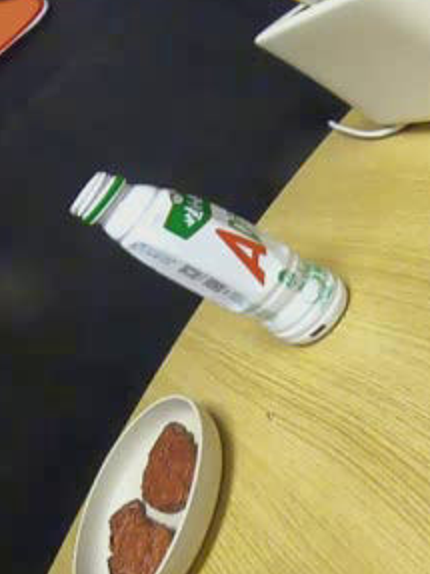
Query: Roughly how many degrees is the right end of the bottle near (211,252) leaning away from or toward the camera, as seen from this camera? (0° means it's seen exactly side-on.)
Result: 10° away
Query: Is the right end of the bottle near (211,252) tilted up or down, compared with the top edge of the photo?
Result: Down
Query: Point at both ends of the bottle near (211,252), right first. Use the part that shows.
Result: (334,324) and (82,189)
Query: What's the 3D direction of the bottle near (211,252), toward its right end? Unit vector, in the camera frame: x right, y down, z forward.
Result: [0.82, 0.54, 0.20]
